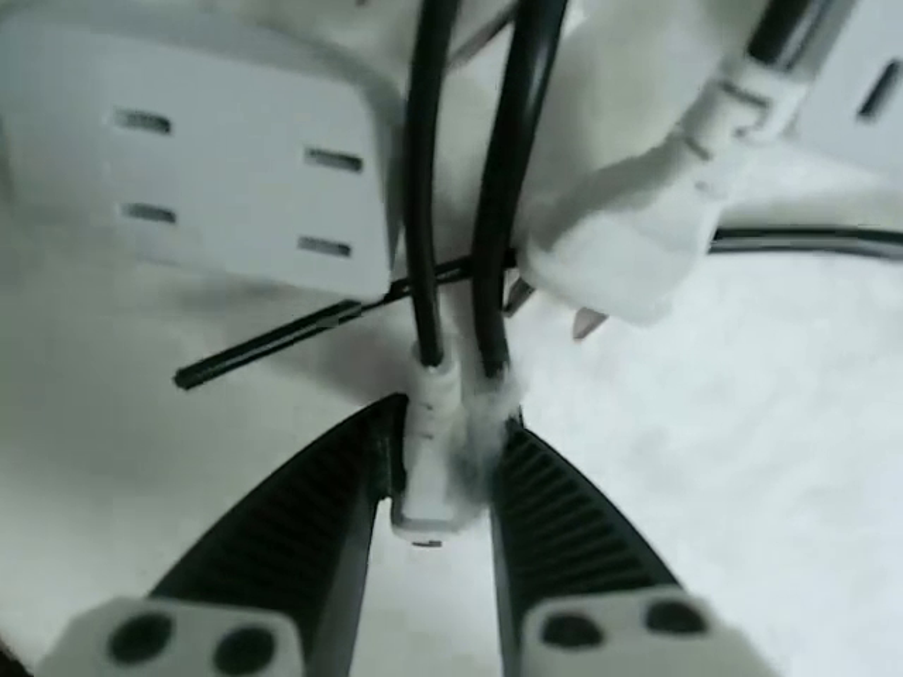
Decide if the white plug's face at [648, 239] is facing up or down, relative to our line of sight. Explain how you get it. Normal (right, down, forward): (-0.17, 0.76, -0.63)
Result: Down
